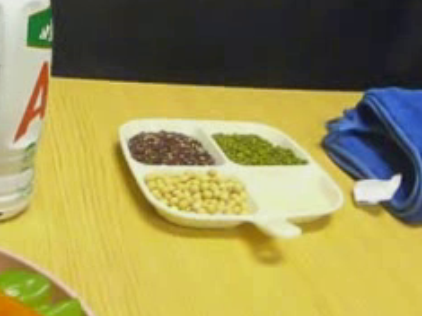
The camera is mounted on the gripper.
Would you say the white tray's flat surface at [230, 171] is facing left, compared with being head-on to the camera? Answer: Nope
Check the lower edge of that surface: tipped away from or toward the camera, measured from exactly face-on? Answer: Toward the camera
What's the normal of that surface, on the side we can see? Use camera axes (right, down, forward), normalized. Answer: [0.21, -0.87, -0.44]
